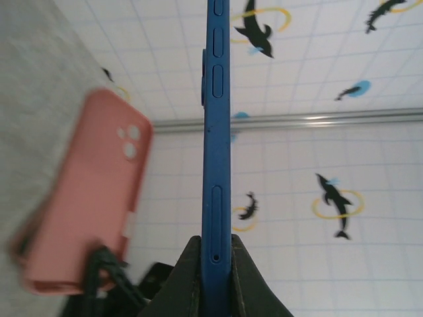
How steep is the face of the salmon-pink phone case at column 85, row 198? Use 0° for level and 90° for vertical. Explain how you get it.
Normal (right, down, forward): (0.86, 0.01, -0.50)
Up: (0.99, -0.04, -0.10)
Result: 24°
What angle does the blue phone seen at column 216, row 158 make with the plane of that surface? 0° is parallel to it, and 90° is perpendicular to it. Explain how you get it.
Ends: upper column 217, row 0; lower column 215, row 316
Axis, lower to upper (right, down, forward): (0.01, -0.97, 0.25)
Other normal: (0.86, 0.01, -0.50)
Result: 7°
